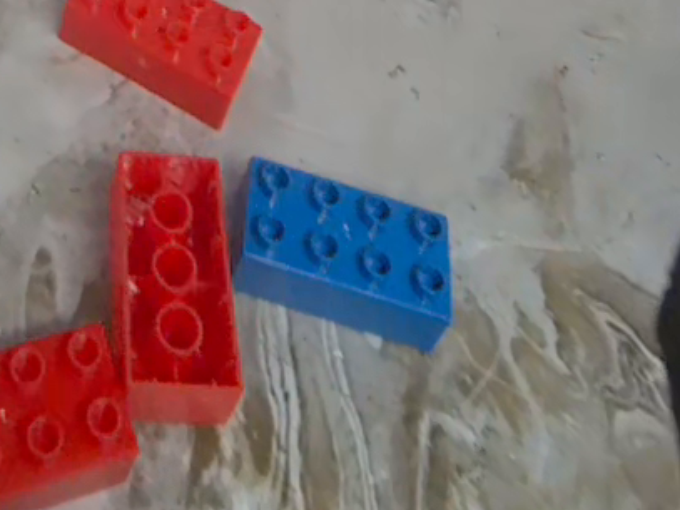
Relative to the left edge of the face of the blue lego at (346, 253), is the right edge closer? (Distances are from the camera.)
no

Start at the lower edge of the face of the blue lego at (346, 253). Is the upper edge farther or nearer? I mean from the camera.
farther

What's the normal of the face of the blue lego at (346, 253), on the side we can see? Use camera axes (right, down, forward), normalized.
(0.33, -0.48, -0.81)

